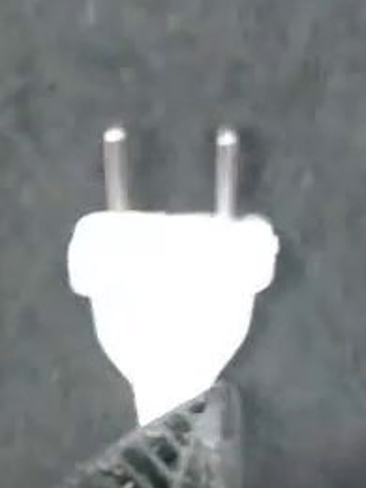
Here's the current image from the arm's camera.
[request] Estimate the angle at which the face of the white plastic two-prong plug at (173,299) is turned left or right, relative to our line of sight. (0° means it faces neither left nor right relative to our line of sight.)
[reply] left by 2 degrees
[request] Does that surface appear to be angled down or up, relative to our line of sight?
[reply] down
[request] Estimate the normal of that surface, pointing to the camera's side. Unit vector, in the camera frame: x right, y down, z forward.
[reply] (-0.02, 0.31, -0.95)
